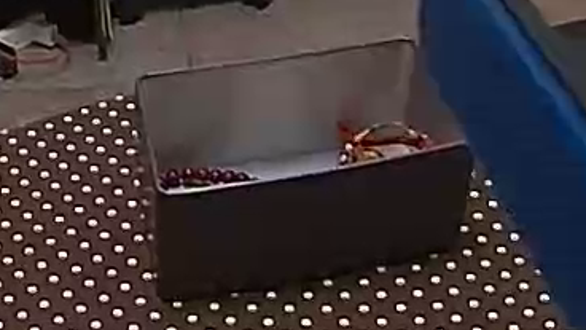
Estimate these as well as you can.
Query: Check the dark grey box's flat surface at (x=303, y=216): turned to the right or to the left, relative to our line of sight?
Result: Right.
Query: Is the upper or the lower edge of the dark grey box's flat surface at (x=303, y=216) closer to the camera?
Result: Upper.
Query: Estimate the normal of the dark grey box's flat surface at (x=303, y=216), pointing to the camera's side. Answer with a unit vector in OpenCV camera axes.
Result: [0.26, 0.62, -0.74]
